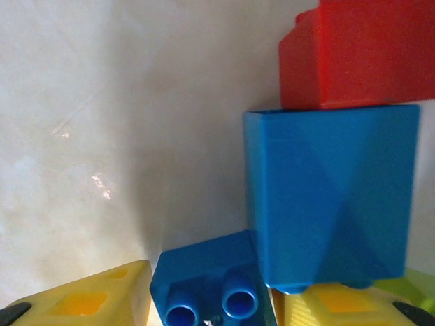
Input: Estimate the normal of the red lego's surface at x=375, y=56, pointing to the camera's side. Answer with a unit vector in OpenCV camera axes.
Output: (0.01, 0.17, -0.99)
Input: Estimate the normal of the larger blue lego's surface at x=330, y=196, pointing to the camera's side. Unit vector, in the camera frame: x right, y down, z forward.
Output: (0.00, 0.18, -0.98)
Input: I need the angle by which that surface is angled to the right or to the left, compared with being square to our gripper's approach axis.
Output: to the left by 1°
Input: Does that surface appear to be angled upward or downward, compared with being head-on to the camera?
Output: downward
